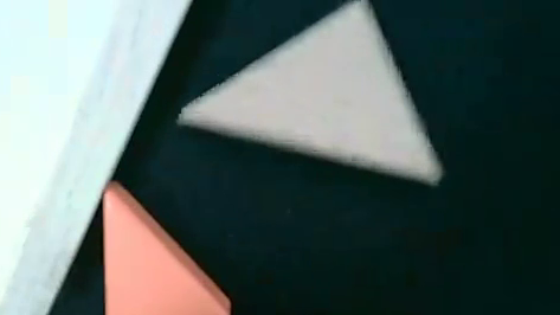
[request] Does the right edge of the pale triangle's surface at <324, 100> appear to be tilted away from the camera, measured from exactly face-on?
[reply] Yes
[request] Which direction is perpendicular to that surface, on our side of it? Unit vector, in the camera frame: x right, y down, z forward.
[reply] (0.18, 0.19, -0.97)
